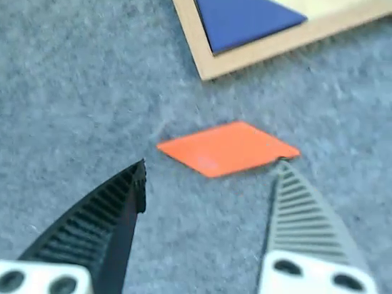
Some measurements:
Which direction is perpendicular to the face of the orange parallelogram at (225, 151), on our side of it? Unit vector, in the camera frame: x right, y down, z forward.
x=-0.07, y=0.20, z=-0.98
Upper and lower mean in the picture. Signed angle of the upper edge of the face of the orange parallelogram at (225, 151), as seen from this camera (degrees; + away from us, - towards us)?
-12
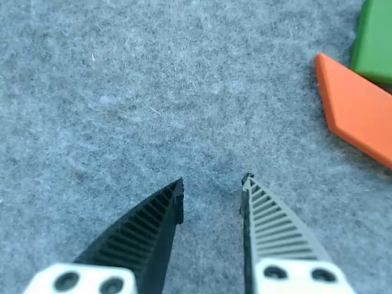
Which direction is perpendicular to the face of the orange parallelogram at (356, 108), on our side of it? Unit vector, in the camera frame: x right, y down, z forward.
x=-0.13, y=-0.03, z=-0.99
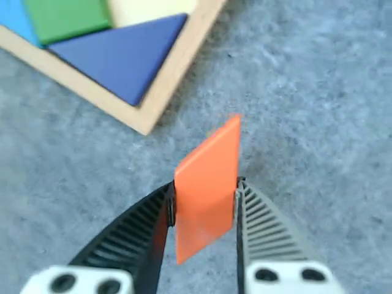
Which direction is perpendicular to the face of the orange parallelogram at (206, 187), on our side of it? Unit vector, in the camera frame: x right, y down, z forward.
x=-0.09, y=0.37, z=-0.92
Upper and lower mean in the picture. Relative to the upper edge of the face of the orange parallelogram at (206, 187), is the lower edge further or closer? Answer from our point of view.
Further.
